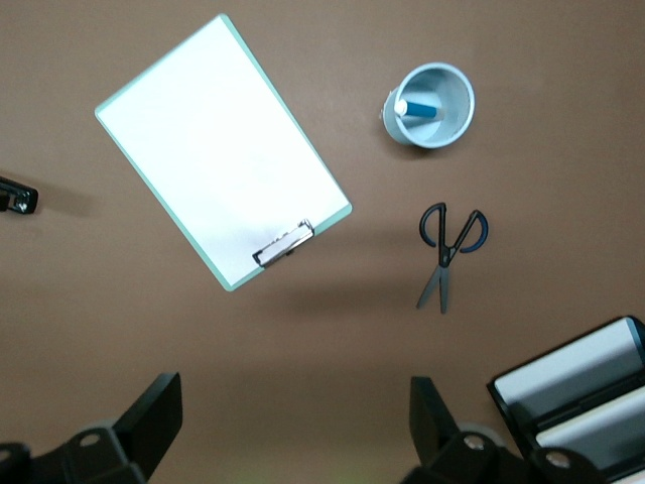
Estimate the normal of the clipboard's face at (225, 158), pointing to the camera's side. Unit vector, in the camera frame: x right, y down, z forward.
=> (-0.01, 0.19, -0.98)
